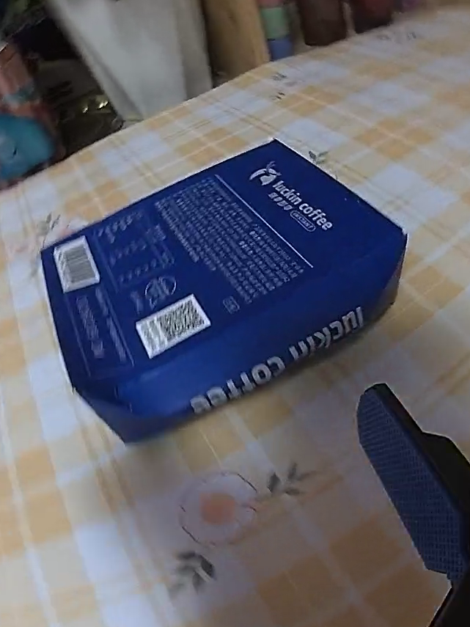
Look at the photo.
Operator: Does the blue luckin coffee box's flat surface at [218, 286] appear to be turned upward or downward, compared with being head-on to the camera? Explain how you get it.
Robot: Normal (right, down, forward): x=-0.21, y=-0.62, z=-0.76
Result: Up.
